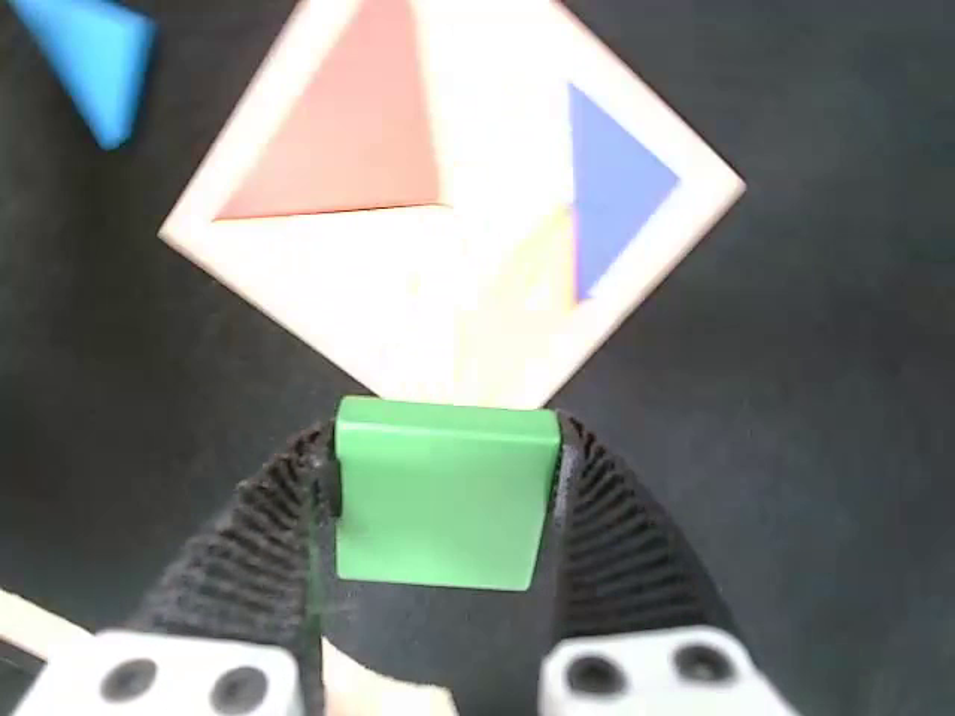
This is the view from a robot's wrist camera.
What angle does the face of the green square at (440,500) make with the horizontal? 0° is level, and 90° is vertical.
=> 11°
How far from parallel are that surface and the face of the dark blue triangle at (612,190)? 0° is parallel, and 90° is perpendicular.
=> 11°
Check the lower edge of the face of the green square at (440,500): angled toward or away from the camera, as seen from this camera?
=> away from the camera
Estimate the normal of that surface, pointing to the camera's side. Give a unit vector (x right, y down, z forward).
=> [0.02, 0.51, -0.86]
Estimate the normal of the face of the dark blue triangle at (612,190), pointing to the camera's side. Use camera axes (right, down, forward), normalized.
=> [0.05, 0.34, -0.94]
